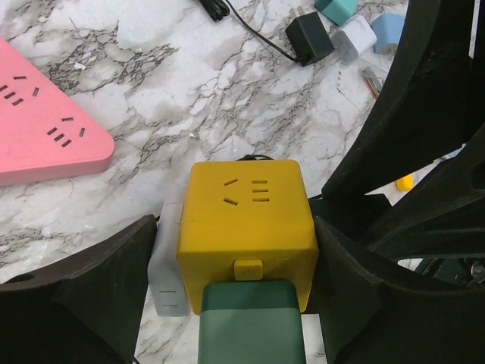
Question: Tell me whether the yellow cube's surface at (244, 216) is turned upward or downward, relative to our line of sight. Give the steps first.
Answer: Normal (right, down, forward): x=-0.02, y=-0.75, z=-0.66
Result: Upward

